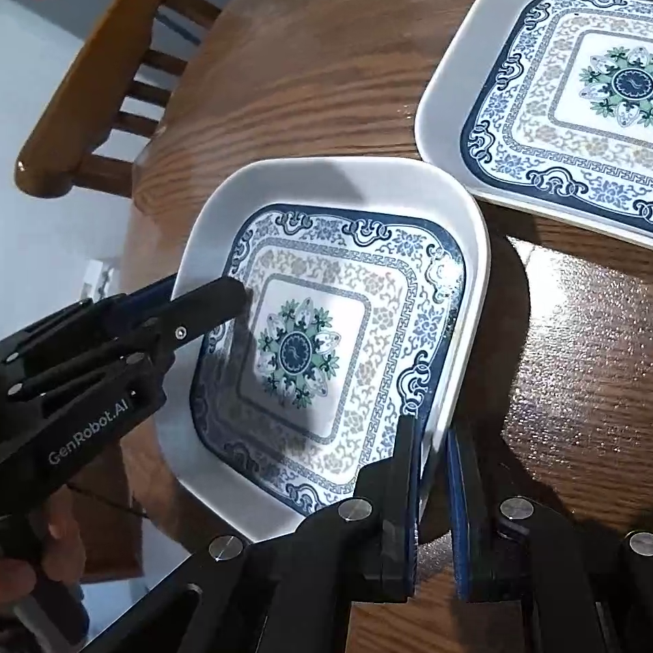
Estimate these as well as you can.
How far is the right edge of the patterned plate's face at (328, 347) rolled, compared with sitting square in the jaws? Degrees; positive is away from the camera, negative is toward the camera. -23
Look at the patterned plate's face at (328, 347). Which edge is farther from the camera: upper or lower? upper
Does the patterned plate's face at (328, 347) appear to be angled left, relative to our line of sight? yep
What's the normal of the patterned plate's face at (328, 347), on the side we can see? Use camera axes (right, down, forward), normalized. [-0.59, -0.16, -0.79]
